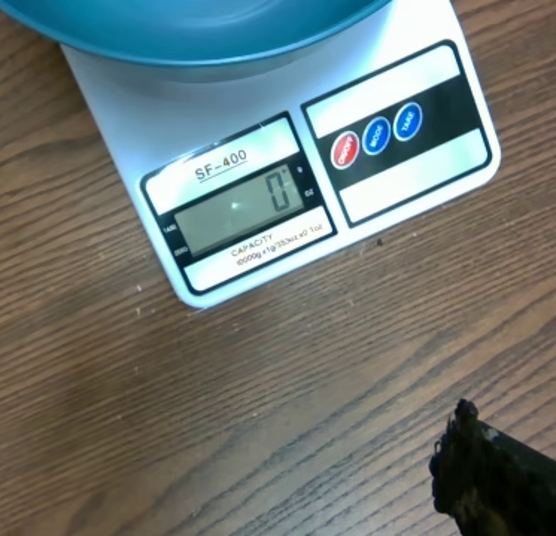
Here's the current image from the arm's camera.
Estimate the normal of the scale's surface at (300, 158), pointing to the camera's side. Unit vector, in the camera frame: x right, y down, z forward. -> [0.15, 0.15, -0.98]
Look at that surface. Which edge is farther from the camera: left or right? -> The right edge.
